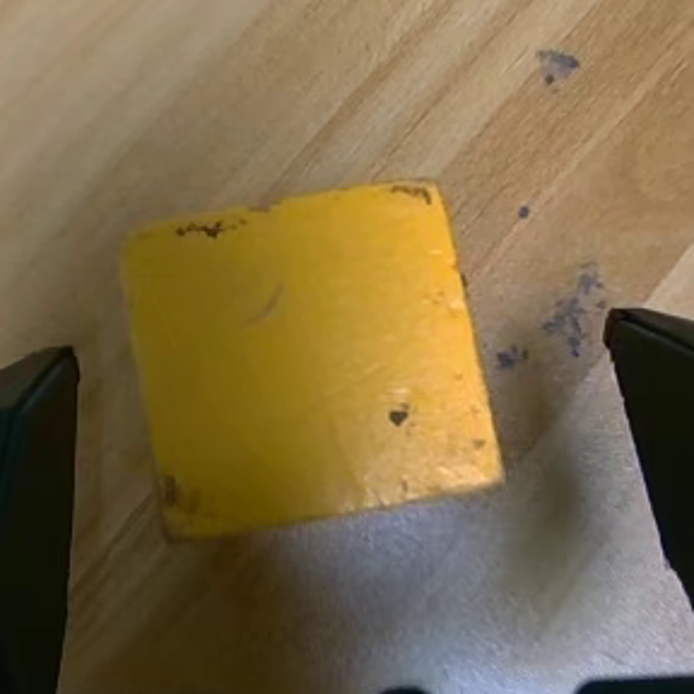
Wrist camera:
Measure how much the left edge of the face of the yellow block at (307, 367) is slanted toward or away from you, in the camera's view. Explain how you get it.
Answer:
Normal (right, down, forward): [0.12, -0.17, -0.98]
Result: 5° toward
